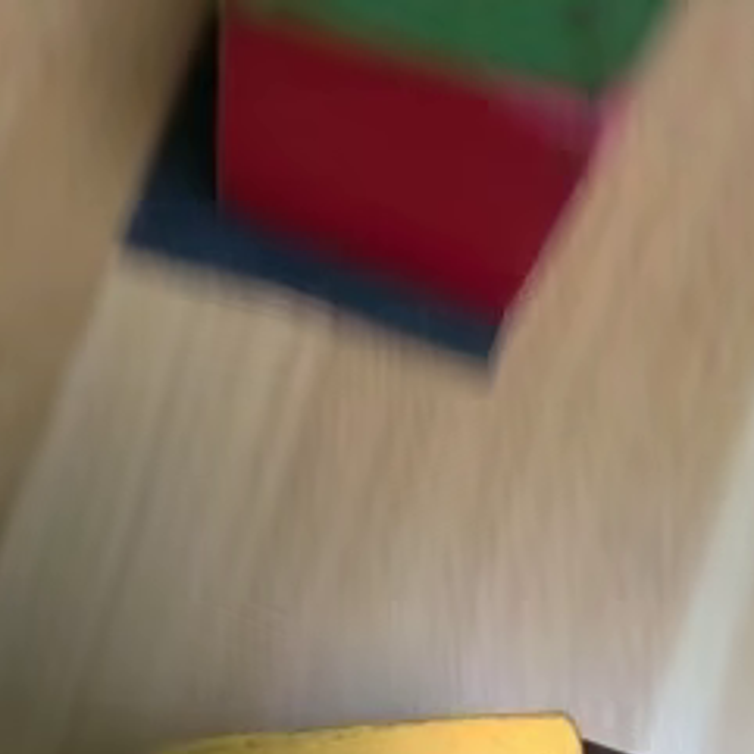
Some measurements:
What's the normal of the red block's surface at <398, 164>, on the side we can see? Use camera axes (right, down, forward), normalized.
x=-0.38, y=0.81, z=-0.45
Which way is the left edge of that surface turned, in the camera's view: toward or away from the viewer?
away
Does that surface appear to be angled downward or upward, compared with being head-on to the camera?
down
